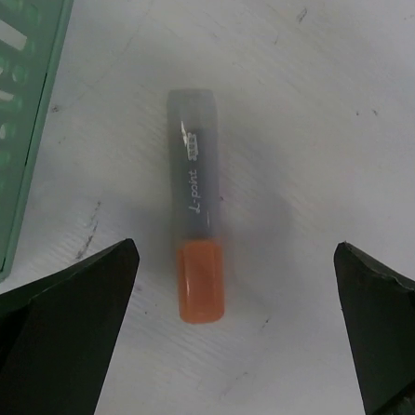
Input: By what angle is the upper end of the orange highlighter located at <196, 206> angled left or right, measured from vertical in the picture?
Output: 3 degrees left
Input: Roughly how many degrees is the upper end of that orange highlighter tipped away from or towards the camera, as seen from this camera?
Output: 0 degrees
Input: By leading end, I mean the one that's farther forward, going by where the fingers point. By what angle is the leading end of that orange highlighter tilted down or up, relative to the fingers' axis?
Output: 40 degrees up
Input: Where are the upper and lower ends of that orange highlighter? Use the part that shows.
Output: <190, 89> and <202, 323>
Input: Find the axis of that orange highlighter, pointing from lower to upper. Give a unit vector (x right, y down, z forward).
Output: (-0.05, -1.00, -0.01)
